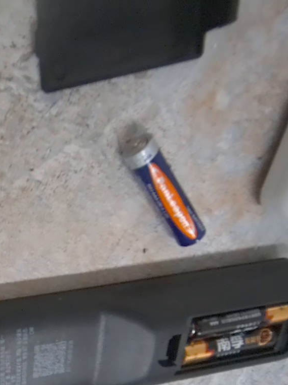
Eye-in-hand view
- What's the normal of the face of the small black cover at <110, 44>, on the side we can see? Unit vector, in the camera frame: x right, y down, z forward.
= x=0.61, y=0.16, z=-0.78
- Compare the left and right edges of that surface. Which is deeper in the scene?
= the right edge
